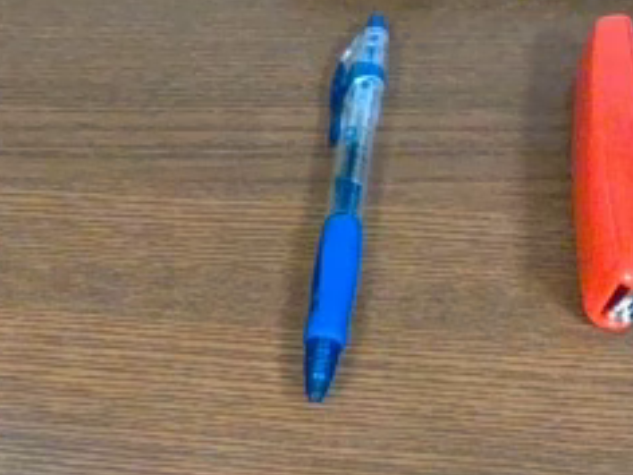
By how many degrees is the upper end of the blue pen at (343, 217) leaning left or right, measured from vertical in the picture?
right by 7 degrees
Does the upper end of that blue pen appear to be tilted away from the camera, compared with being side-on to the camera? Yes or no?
yes
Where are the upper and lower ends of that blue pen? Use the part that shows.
(369, 14) and (319, 402)
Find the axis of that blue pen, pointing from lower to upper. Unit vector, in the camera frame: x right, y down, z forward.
[0.10, -0.75, 0.65]
